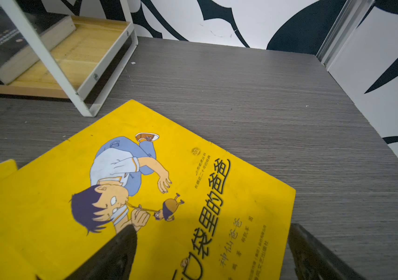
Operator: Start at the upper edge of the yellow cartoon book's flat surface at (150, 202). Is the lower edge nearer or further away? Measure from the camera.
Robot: Nearer.
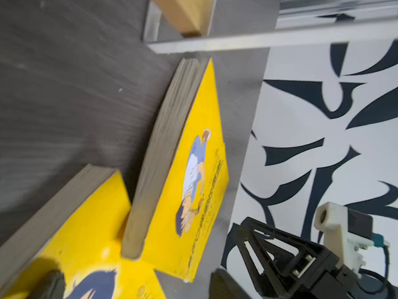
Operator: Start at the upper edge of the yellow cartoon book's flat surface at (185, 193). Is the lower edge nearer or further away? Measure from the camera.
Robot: Further away.
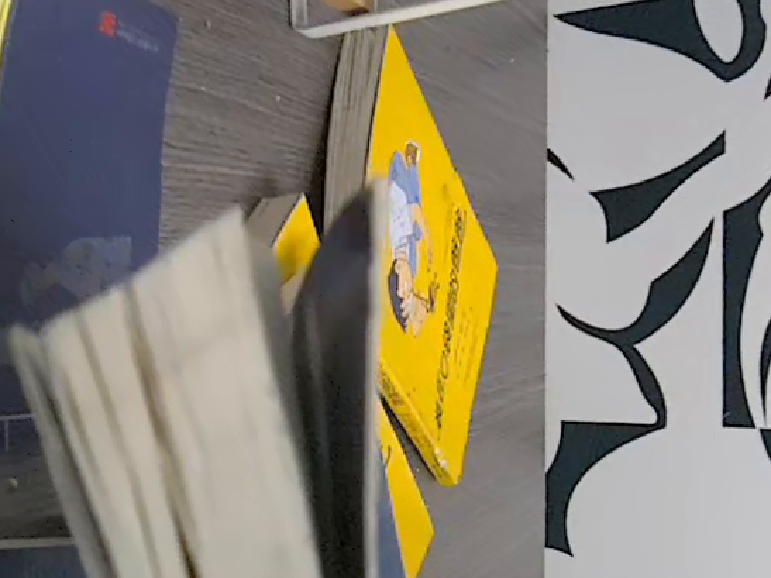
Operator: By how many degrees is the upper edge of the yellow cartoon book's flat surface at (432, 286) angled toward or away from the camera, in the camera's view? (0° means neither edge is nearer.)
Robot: Away from the camera by 3°.
